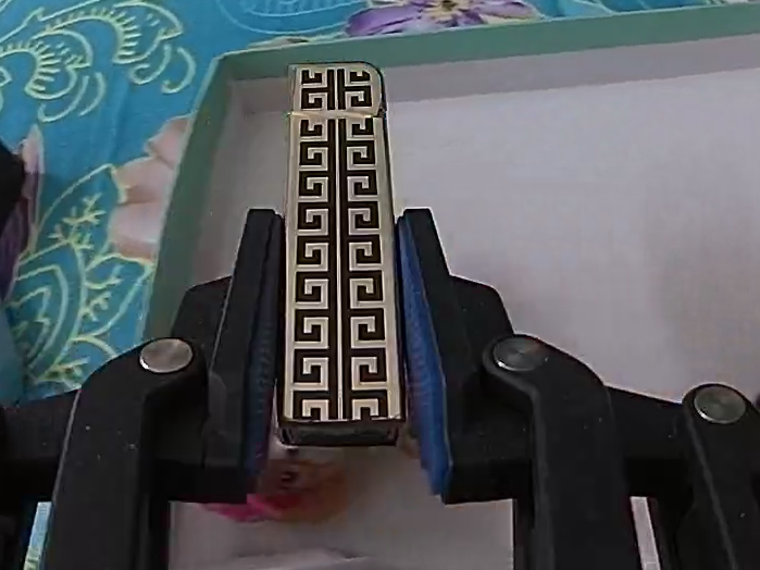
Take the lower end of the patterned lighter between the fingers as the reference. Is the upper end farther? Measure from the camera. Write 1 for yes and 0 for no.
1
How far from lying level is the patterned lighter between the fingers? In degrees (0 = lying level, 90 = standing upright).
6 deg
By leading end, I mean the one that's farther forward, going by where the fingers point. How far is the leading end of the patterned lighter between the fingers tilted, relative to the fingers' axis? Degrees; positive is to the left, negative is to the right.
1
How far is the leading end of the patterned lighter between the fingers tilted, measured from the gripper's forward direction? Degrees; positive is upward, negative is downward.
27
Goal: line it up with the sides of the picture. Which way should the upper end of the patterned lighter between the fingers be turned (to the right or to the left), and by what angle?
Turn it right by 1 deg
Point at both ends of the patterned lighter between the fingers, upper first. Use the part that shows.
(337, 63) and (345, 445)
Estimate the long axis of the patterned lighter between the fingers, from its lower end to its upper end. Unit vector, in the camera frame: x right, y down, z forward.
(-0.05, -0.88, 0.48)
